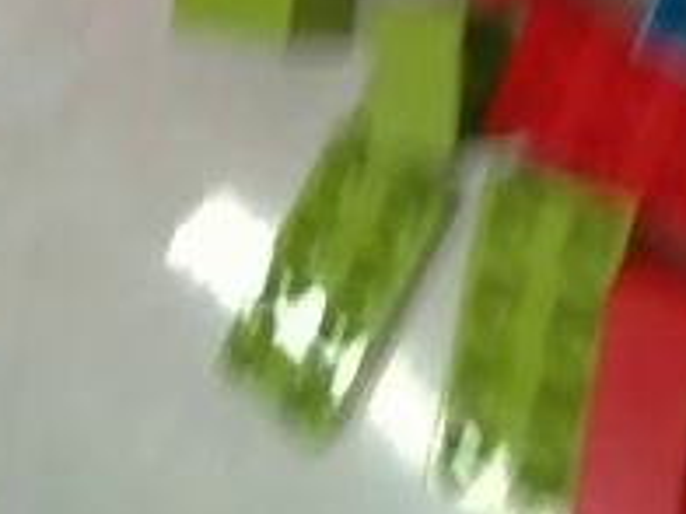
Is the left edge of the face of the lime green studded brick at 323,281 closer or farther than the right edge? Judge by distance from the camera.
farther
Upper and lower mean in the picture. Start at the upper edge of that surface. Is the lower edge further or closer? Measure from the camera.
further
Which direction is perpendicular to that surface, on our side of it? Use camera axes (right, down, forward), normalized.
(-0.45, 0.12, -0.89)
